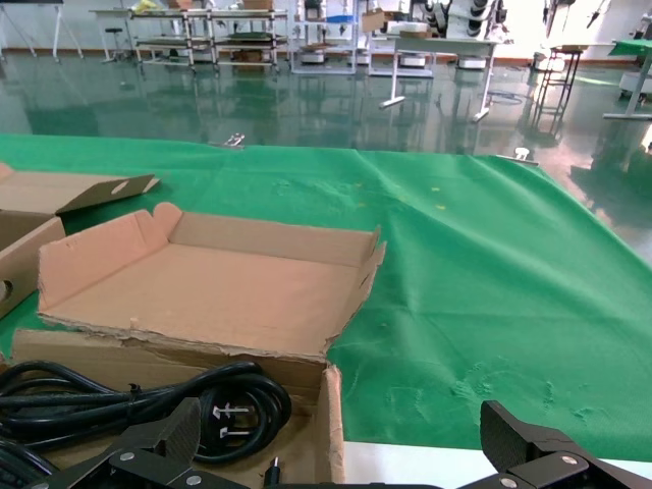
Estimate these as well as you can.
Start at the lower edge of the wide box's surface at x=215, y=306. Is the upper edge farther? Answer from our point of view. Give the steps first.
Normal (right, down, forward): [0.04, -0.93, -0.36]
Result: Yes.
